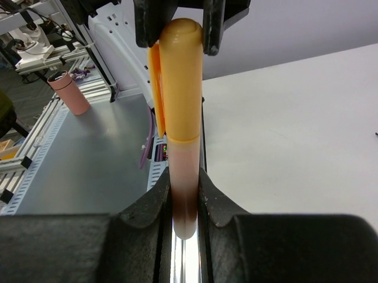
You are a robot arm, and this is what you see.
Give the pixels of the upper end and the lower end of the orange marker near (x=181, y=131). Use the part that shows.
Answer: (x=176, y=19) and (x=186, y=238)
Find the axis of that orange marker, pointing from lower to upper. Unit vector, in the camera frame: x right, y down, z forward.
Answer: (-0.02, -0.82, -0.58)
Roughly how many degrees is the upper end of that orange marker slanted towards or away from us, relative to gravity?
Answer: 8 degrees away
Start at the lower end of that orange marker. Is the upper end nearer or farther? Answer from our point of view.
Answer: Nearer
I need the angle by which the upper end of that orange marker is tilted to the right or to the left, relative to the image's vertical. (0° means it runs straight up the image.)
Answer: 3 degrees left
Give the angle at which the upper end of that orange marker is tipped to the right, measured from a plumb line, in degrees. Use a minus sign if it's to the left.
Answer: 16
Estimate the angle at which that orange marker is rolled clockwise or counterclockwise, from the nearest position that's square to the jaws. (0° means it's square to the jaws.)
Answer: 1 degree CCW
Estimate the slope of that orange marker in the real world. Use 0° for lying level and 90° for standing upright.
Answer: 72 degrees
